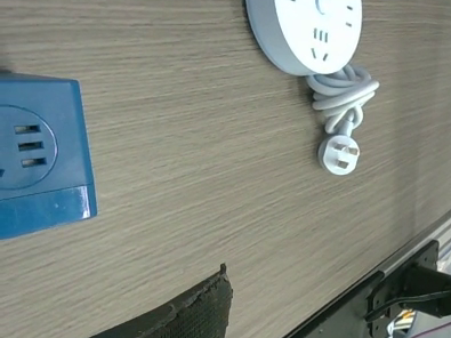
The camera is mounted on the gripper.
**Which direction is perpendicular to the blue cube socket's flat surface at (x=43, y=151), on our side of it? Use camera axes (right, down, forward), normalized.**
[0.65, 0.09, -0.75]

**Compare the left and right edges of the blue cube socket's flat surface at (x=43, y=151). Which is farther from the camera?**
Right

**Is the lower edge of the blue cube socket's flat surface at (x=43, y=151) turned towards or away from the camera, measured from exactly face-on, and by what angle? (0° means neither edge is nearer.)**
4 degrees away

